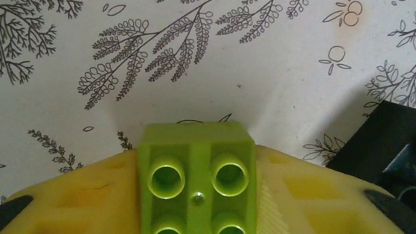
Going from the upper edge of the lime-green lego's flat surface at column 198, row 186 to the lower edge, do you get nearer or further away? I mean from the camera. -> Further away
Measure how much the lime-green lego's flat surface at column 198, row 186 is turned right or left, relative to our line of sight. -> 3° right
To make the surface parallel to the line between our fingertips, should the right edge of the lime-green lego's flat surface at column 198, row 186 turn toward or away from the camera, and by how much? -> Turn it 3° toward the camera
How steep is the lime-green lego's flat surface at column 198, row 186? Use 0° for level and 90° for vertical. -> 5°
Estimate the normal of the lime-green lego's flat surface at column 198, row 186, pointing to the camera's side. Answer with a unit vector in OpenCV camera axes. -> x=0.09, y=0.16, z=-0.98
